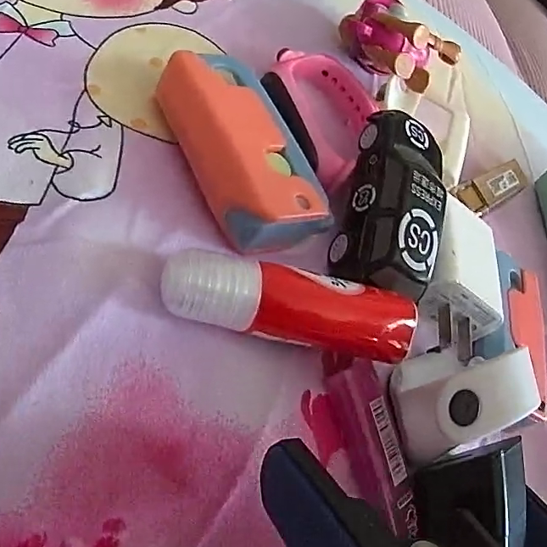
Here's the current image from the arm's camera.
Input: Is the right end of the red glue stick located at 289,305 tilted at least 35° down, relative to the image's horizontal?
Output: nope
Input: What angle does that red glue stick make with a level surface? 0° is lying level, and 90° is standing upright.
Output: 10°
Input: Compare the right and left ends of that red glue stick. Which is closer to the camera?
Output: left
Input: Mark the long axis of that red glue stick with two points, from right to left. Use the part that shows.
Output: 414,335 and 162,277
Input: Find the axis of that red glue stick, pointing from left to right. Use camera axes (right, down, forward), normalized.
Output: [0.93, 0.21, 0.31]
